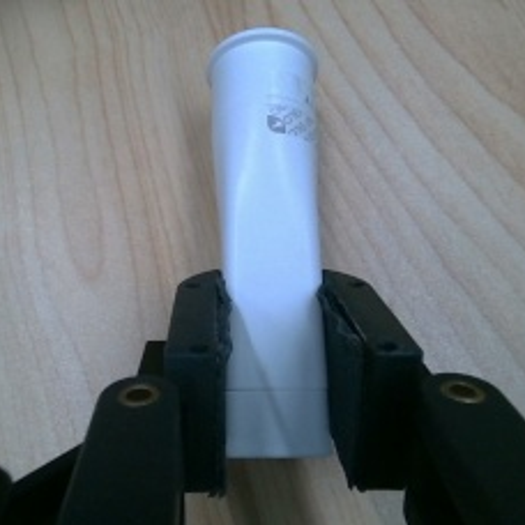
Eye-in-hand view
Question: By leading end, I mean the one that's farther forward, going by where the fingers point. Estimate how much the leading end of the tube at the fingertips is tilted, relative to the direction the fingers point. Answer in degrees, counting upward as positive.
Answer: 57

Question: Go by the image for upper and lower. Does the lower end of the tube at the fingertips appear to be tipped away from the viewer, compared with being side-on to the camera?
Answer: No.

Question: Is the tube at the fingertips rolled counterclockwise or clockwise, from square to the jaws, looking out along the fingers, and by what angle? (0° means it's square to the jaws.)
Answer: 2 degrees CCW.

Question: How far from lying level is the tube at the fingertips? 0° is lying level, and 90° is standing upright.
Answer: 4 degrees.

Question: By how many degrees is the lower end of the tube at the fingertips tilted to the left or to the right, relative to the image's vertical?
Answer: 3 degrees right.

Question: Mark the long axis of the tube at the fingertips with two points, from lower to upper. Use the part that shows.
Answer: (282,456) and (259,28)

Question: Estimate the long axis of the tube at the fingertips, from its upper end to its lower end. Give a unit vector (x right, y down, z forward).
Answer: (0.05, 0.96, -0.29)

